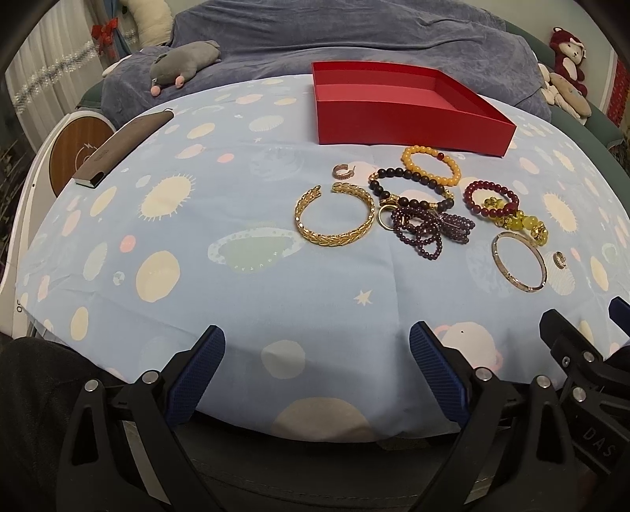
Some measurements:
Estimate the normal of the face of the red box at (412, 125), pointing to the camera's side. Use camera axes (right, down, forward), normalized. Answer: [0.03, 0.81, -0.59]
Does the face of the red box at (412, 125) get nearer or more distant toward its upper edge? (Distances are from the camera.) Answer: nearer
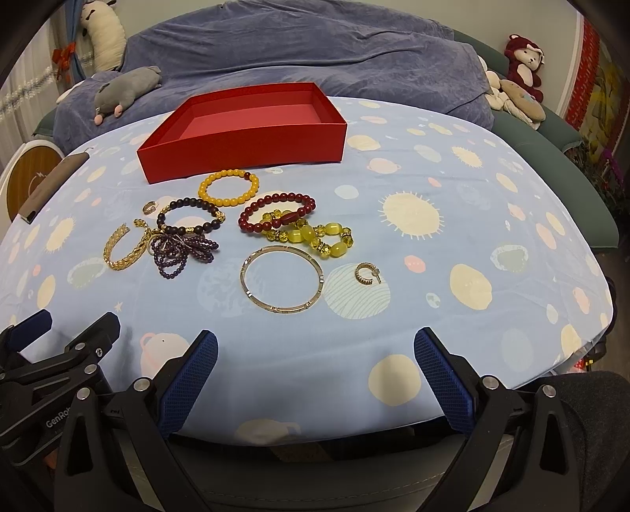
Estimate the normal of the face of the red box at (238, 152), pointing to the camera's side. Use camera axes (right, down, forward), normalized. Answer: [0.15, 0.75, -0.64]
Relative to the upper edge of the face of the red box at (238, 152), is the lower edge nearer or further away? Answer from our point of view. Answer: further away
